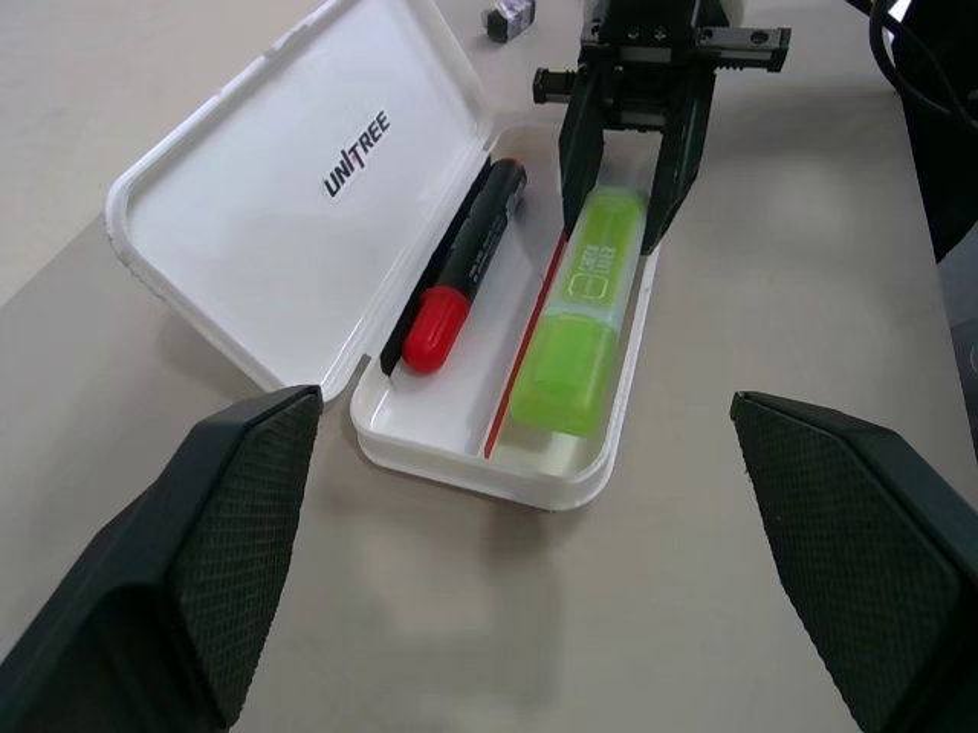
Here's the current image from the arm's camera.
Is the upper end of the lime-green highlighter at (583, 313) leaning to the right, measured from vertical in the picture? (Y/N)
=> Y
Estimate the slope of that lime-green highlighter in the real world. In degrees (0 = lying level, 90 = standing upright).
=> 2 deg
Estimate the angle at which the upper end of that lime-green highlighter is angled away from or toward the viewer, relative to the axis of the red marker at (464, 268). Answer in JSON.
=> {"direction": "none", "degrees": 0}
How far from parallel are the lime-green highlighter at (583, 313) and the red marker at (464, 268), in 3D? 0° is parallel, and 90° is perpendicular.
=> 2 deg
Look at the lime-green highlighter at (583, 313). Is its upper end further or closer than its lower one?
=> further
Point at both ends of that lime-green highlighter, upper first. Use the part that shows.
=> (623, 190) and (544, 430)
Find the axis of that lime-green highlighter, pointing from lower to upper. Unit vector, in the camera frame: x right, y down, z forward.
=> (0.32, -0.78, 0.54)
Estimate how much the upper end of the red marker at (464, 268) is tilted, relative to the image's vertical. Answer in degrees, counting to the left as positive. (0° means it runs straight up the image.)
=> -25
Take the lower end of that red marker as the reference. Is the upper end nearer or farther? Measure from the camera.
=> farther
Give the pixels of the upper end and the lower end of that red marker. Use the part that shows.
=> (513, 160) and (416, 371)
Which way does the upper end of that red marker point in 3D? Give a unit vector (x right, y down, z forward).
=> (0.30, -0.78, 0.55)
